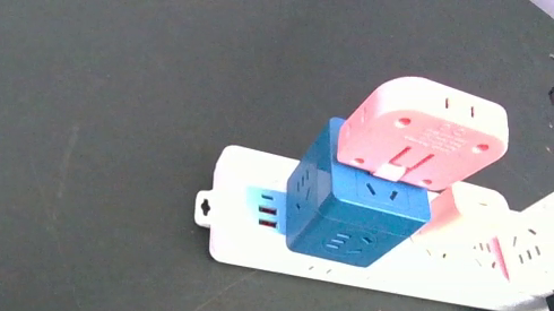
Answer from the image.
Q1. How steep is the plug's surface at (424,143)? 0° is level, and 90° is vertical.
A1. 80 degrees.

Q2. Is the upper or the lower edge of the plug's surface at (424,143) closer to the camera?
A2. The upper edge.

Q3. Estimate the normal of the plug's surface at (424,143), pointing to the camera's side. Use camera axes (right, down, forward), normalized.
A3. x=-0.11, y=0.81, z=-0.57

